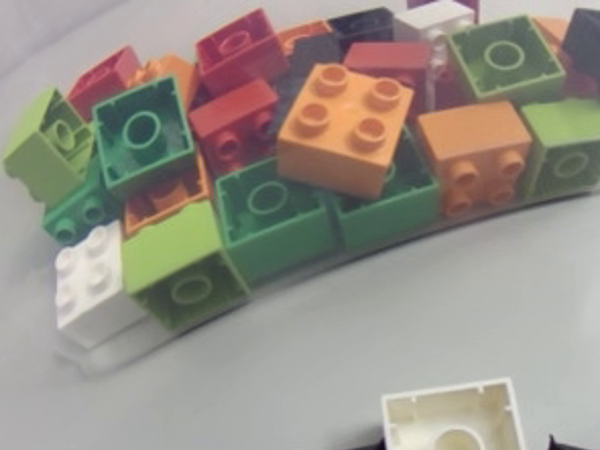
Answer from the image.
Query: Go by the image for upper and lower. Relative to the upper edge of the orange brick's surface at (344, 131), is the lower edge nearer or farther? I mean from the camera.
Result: farther
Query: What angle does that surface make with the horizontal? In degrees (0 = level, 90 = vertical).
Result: 88 degrees
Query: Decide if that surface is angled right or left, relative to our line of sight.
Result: right
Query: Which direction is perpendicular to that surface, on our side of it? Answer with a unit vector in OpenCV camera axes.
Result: x=0.20, y=0.74, z=-0.64
